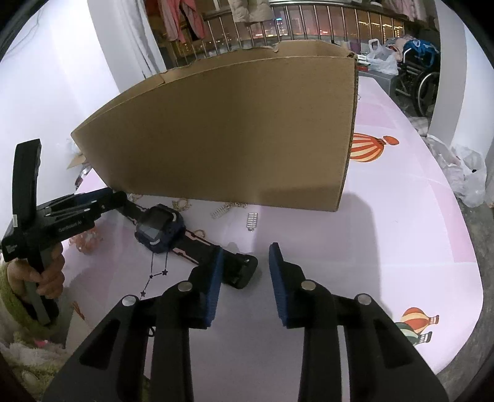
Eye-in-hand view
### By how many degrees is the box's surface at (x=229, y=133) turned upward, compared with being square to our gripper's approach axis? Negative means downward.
-42

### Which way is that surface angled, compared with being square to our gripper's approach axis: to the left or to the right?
To the left.

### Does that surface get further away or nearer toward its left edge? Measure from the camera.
Further away.

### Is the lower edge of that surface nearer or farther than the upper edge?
Farther.

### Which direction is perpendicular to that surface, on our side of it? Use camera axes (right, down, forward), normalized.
x=-0.26, y=0.79, z=-0.55

